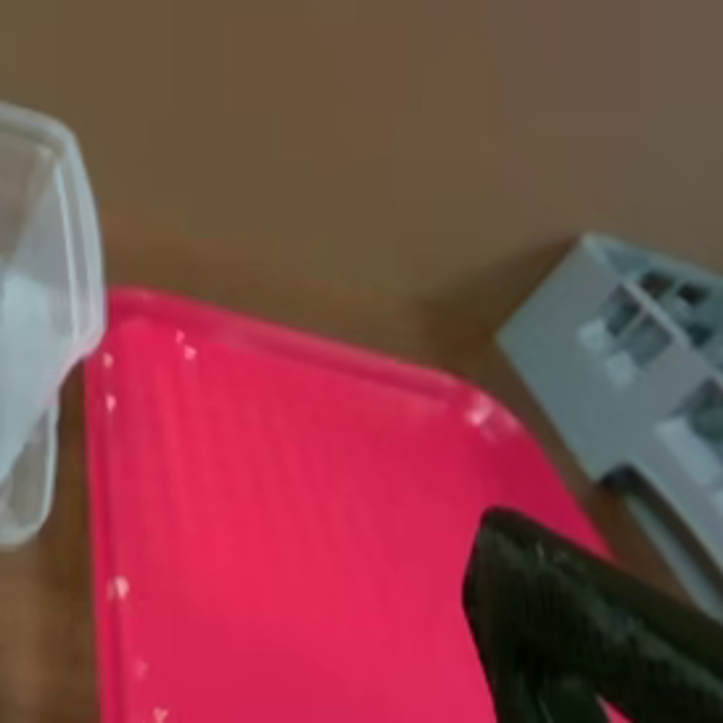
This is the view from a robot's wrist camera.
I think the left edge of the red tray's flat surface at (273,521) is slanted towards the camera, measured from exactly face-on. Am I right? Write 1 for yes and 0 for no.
1
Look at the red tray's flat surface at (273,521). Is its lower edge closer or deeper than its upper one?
closer
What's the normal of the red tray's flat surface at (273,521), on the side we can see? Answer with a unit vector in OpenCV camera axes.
x=0.49, y=-0.73, z=-0.48
